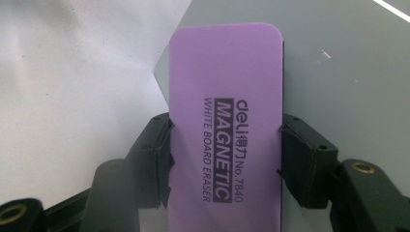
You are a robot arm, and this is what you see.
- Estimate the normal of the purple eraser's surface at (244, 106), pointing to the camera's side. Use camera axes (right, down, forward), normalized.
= (-0.16, -0.09, -0.98)
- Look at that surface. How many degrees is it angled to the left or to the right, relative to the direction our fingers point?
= 10 degrees left.
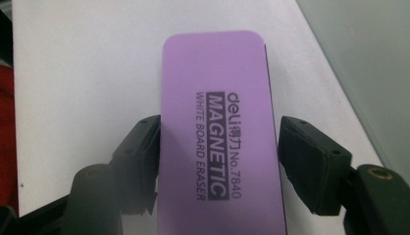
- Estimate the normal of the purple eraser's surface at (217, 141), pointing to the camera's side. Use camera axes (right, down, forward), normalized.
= (-0.06, -0.24, -0.97)
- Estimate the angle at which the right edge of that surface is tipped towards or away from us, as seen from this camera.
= 0 degrees.
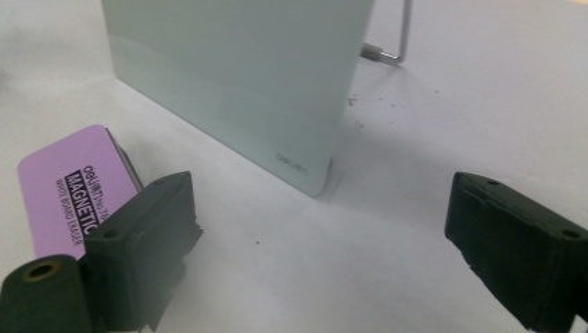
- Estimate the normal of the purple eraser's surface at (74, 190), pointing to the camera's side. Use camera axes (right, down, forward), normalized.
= (-0.08, -0.58, -0.81)
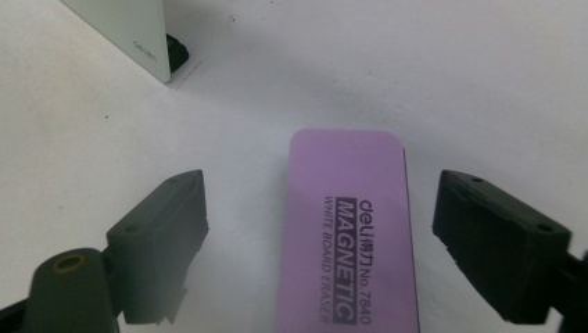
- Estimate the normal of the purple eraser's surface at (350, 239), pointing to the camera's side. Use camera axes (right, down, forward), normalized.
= (-0.08, -0.40, -0.92)
